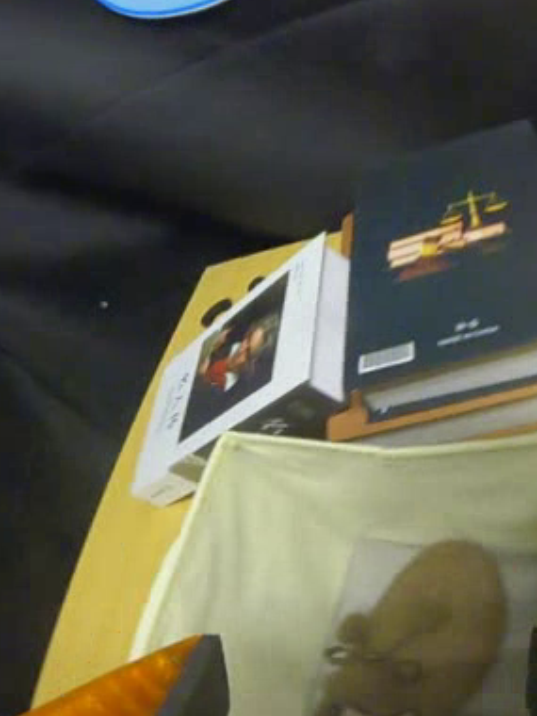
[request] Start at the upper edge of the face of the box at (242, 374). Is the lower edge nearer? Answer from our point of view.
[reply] Yep
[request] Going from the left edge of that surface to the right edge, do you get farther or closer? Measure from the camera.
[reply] Closer
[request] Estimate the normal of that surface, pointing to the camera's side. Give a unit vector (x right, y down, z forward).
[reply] [-0.79, -0.47, -0.39]
